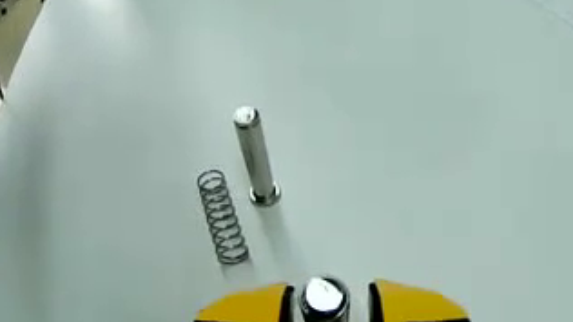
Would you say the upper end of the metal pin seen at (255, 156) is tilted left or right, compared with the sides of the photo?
left
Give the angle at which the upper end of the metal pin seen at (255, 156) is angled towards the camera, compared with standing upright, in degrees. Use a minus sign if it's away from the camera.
0
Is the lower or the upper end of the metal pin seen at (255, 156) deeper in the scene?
lower
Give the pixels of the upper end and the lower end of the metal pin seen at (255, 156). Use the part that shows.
(244, 106) and (268, 206)
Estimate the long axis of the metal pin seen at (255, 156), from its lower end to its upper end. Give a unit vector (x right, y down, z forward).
(-0.10, -0.65, -0.75)
